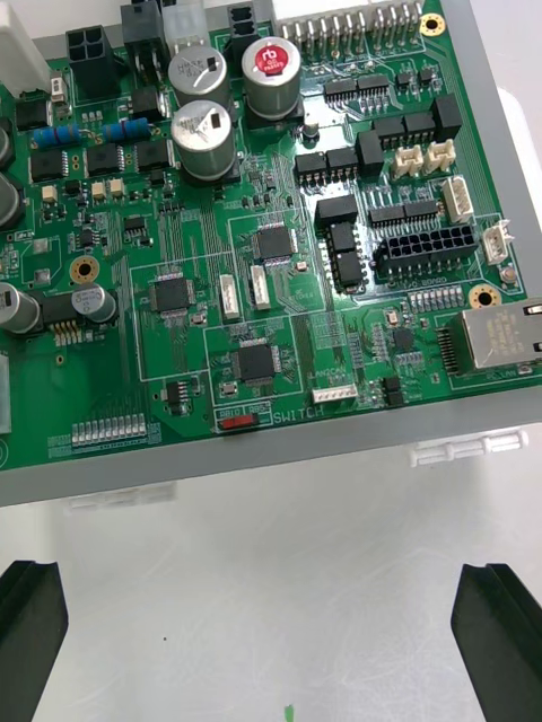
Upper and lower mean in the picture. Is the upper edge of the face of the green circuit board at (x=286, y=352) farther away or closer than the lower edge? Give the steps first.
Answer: Normal (right, down, forward): [-0.02, -0.18, -0.98]
Result: farther away
